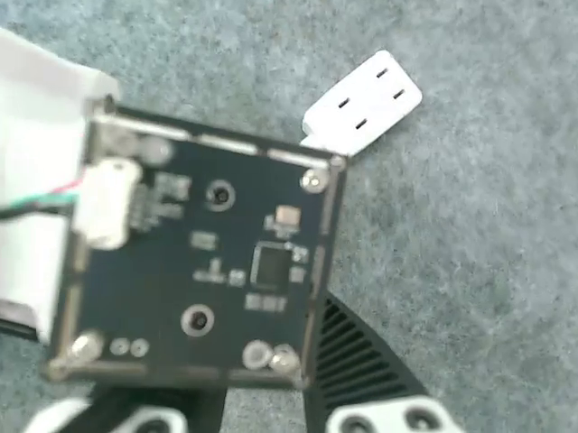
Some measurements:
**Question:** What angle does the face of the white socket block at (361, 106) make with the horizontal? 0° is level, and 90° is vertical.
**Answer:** 1°

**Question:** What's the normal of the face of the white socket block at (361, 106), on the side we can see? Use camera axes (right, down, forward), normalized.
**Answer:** [0.04, -0.06, -1.00]

